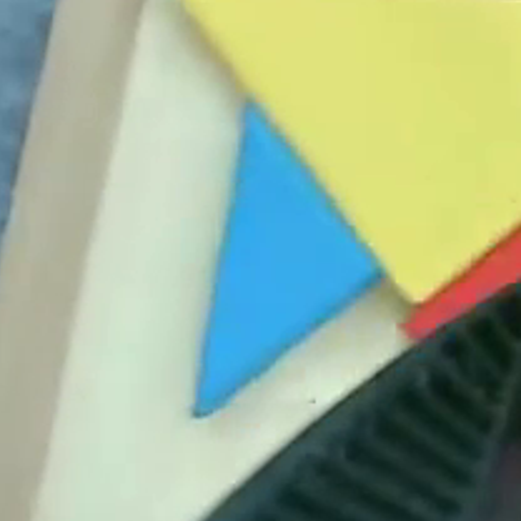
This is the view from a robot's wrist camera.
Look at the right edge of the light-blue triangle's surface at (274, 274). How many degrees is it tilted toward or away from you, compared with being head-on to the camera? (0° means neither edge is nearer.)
19 degrees toward me

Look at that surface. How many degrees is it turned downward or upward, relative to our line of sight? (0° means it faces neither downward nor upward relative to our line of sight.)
2 degrees upward

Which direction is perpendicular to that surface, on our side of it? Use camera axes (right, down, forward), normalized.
[-0.33, -0.04, -0.94]

